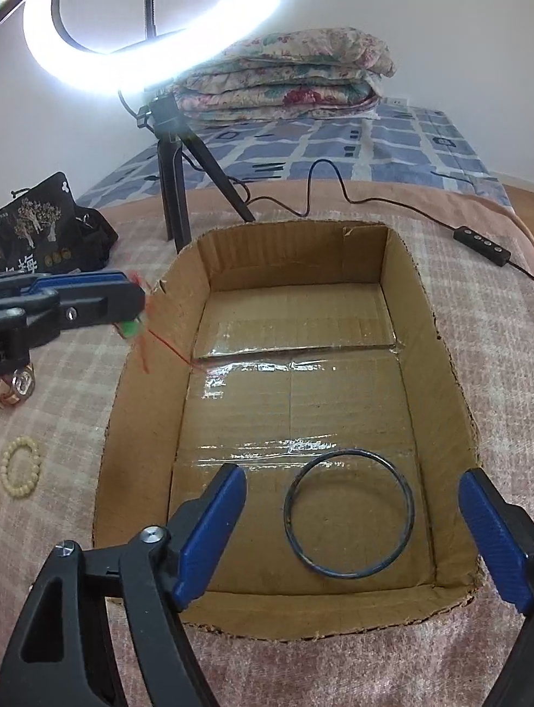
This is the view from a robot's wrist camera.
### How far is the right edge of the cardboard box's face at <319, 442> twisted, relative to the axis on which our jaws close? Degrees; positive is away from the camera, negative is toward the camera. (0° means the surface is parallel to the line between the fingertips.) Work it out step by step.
Normal (right, down, forward): x=-0.18, y=-0.63, z=-0.76
Line between the fingertips: x=0.97, y=-0.01, z=-0.24
Result: 1

